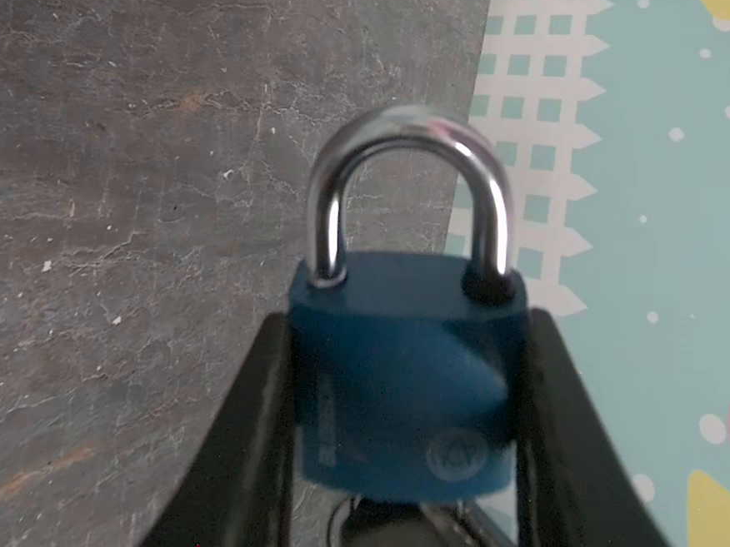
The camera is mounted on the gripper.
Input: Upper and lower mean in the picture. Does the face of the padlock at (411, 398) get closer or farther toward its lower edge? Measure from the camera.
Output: Farther.
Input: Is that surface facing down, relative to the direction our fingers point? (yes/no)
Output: No.
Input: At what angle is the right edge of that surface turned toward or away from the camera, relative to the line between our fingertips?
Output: Toward the camera by 5°.
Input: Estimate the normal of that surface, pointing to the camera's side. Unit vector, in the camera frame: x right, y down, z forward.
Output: (-0.12, 0.55, -0.83)
